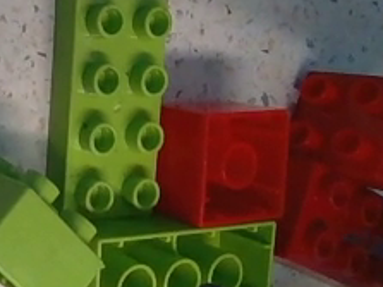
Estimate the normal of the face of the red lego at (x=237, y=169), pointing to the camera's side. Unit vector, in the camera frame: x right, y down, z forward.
[0.67, 0.17, -0.73]
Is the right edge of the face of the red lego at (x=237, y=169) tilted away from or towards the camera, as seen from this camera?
Away
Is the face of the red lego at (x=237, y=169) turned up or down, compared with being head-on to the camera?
Down
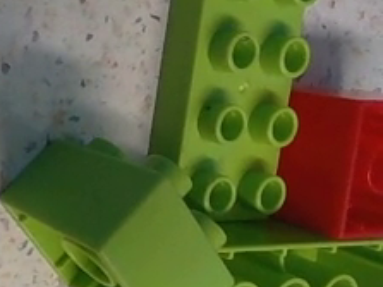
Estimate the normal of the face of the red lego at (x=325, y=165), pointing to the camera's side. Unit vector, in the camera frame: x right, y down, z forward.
[-0.56, 0.01, -0.83]
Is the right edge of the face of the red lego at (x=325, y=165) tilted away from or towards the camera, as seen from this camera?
Towards
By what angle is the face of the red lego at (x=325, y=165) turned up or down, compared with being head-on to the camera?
Down by 2 deg
